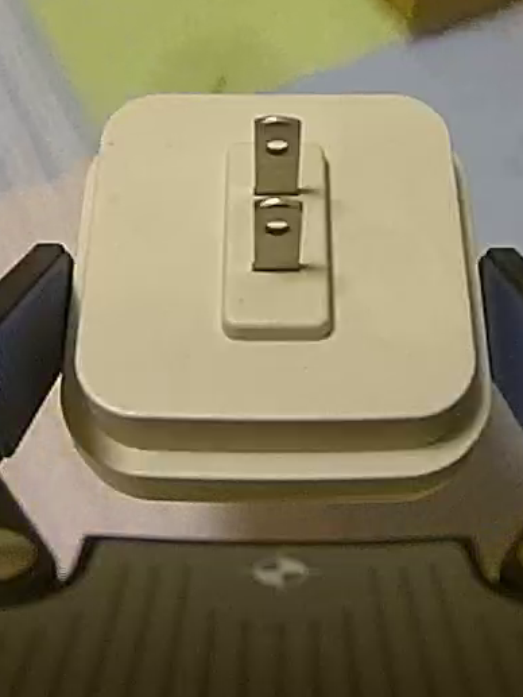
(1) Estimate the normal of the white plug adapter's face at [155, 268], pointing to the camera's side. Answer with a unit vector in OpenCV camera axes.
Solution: x=-0.01, y=-0.42, z=-0.91
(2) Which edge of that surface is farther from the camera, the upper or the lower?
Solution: upper
